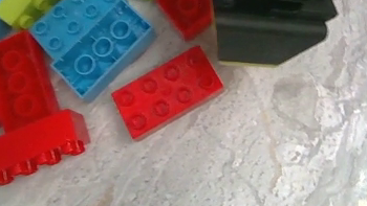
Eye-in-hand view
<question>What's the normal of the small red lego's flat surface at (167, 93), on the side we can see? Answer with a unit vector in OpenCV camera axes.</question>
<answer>[-0.07, -0.15, -0.99]</answer>
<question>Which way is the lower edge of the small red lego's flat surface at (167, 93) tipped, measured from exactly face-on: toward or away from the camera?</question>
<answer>toward the camera</answer>
